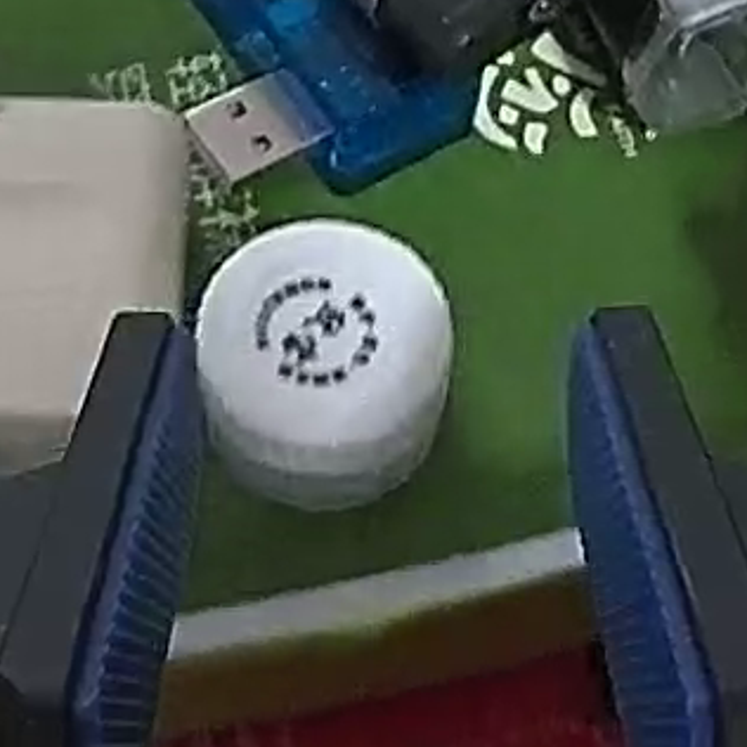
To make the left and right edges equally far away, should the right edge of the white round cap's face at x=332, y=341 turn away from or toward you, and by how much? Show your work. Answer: Normal (right, down, forward): x=0.06, y=-0.41, z=-0.91
Result: turn it toward me by 2 degrees
